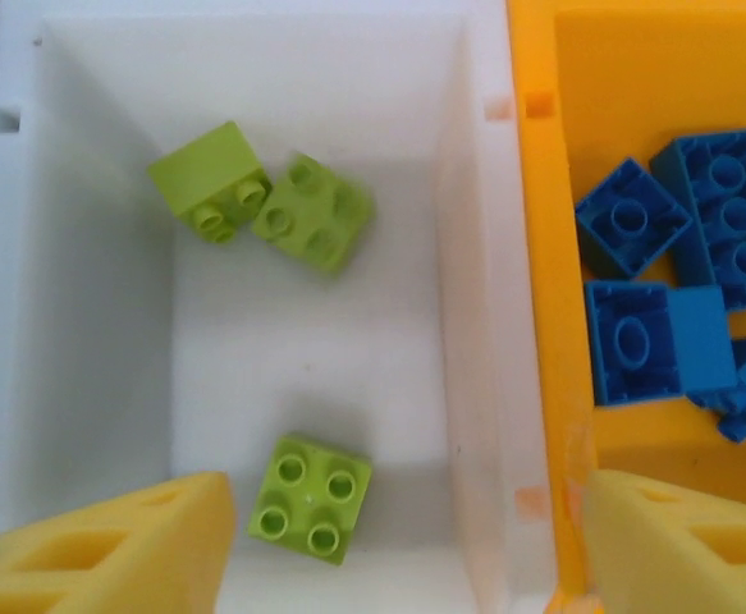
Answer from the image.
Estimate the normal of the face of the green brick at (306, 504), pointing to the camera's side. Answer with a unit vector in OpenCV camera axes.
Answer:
x=0.01, y=-0.28, z=-0.96
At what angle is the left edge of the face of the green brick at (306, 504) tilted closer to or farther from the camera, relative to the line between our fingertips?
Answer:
4° closer to the camera.
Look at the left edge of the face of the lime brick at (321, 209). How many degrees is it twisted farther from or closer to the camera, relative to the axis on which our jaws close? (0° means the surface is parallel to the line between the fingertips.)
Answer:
3° closer to the camera.
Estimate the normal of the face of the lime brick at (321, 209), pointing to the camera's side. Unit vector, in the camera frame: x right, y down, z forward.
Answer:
x=-0.01, y=-0.06, z=-1.00
